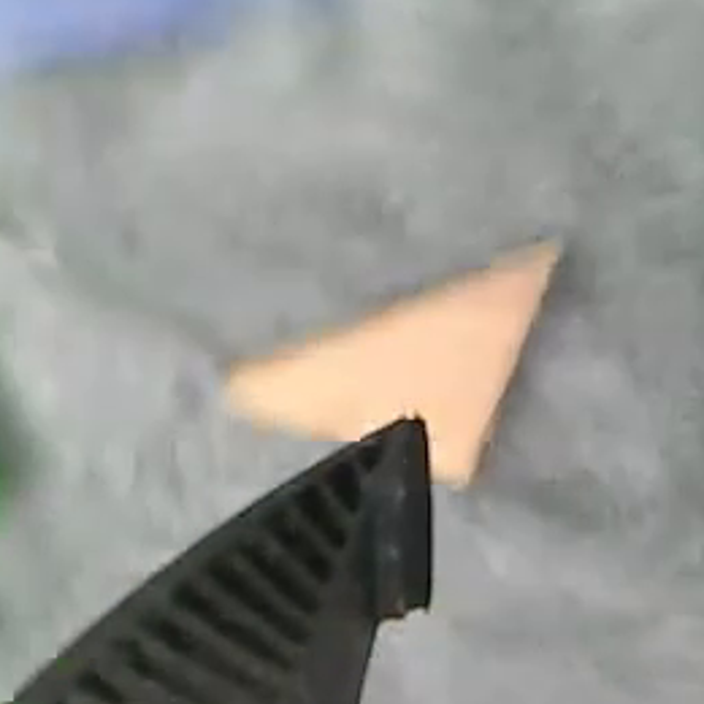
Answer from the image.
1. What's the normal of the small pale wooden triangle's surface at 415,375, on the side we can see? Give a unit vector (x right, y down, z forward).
[-0.11, 0.26, -0.96]
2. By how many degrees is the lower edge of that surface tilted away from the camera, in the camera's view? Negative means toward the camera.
16
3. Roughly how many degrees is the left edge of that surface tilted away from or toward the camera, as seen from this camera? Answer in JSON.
{"direction": "away", "degrees": 3}
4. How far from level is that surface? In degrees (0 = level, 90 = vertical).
4 deg
